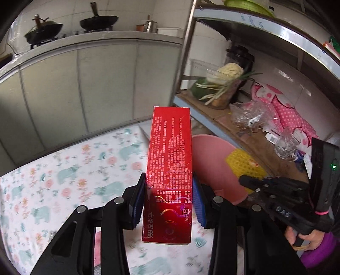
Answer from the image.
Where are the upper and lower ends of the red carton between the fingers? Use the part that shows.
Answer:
(173, 107) and (165, 243)
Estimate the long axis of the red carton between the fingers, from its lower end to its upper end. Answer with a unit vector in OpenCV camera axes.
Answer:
(0.05, -0.87, 0.48)
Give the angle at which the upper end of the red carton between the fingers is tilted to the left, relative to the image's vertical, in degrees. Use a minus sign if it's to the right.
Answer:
-3
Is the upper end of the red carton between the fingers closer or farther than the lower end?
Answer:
Farther.
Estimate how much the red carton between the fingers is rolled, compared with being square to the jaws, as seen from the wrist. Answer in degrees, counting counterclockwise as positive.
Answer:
-4
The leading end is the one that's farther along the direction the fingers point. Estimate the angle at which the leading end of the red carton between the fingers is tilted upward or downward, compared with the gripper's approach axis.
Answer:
Up by 48°.
